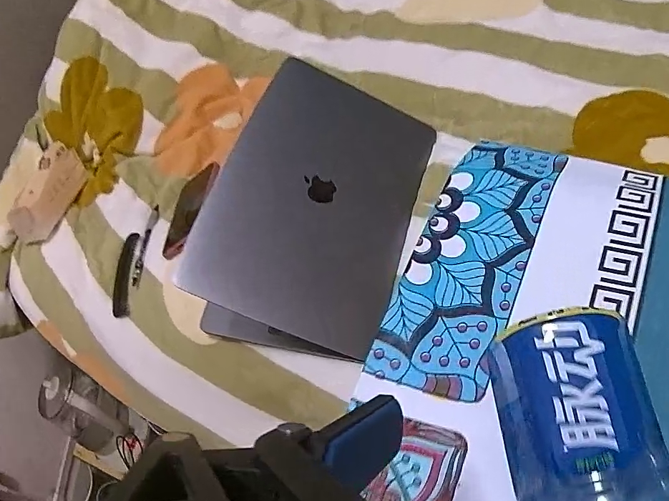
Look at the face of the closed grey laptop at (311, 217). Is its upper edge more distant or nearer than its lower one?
more distant
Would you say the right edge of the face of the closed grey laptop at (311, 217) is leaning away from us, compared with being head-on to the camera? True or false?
true
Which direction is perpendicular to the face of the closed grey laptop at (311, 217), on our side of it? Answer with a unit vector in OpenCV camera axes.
x=0.30, y=-0.35, z=-0.89
